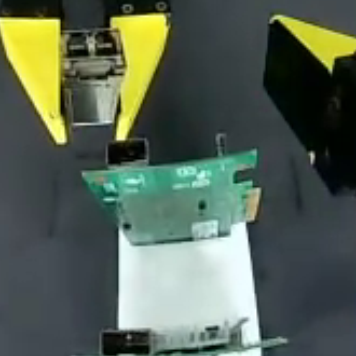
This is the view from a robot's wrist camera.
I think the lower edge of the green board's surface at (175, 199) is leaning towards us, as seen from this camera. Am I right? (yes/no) no
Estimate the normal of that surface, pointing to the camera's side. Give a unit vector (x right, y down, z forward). [0.09, 0.92, -0.39]
